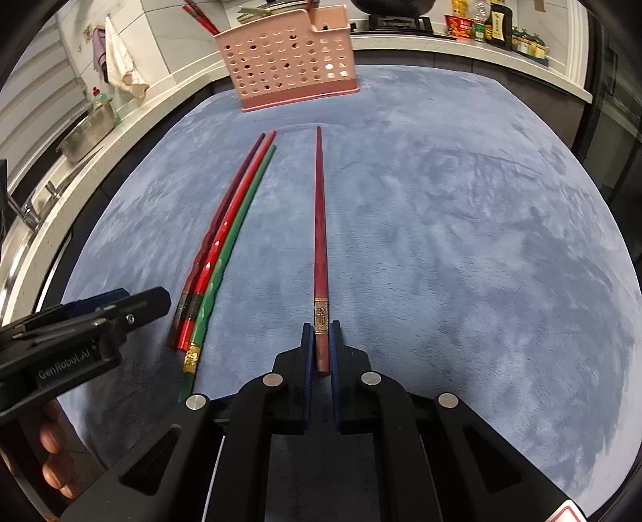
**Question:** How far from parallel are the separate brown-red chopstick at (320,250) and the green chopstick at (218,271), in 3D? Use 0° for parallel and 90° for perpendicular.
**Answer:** 8 deg.

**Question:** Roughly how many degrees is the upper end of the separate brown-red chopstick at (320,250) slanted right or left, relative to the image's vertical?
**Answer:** Left by 1 deg.

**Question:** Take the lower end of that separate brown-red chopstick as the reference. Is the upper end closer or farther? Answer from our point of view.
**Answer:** Farther.

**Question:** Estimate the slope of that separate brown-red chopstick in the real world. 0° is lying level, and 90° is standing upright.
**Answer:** 1 deg.

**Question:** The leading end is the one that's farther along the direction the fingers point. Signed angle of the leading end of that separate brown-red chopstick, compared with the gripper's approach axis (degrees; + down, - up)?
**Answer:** -43

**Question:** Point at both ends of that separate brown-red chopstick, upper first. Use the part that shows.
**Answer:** (318,126) and (322,375)

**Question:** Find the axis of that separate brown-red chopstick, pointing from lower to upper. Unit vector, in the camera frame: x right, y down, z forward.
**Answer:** [-0.01, -0.83, 0.56]

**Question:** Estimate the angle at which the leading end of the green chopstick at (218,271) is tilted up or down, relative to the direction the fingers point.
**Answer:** Up by 45 deg.

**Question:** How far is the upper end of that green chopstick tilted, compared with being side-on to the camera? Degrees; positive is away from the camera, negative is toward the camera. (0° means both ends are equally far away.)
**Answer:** 33

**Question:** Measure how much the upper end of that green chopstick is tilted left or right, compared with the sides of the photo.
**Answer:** Right by 20 deg.

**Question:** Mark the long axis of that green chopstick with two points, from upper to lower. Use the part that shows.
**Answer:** (274,145) and (182,403)

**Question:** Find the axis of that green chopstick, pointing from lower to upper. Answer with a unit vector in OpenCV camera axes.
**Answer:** [0.13, -0.84, 0.53]

